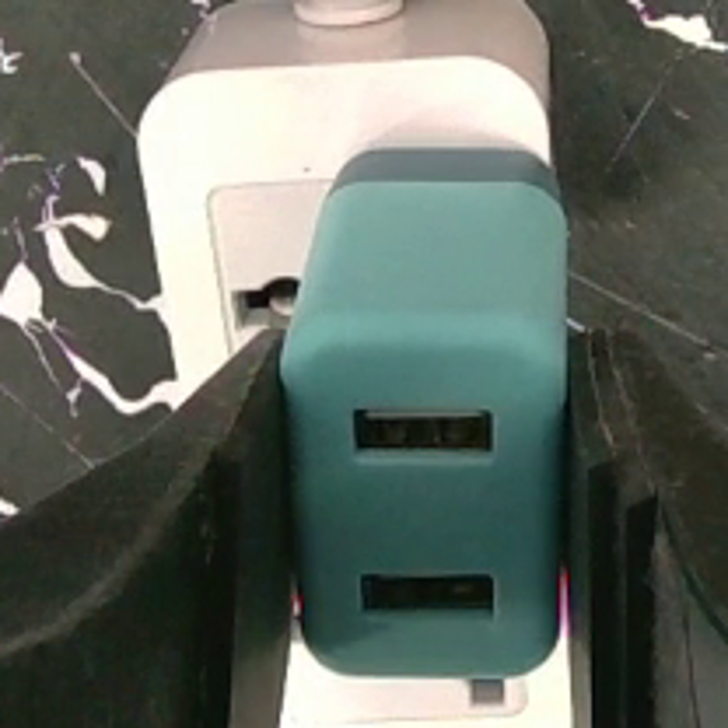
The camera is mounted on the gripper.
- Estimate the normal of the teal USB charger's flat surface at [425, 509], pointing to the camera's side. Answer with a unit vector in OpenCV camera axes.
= (-0.12, 0.42, -0.90)
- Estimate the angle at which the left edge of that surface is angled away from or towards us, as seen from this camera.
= 5 deg away
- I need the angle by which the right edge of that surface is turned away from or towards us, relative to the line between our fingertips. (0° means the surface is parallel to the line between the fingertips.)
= 3 deg towards
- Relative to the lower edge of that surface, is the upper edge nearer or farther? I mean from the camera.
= Nearer
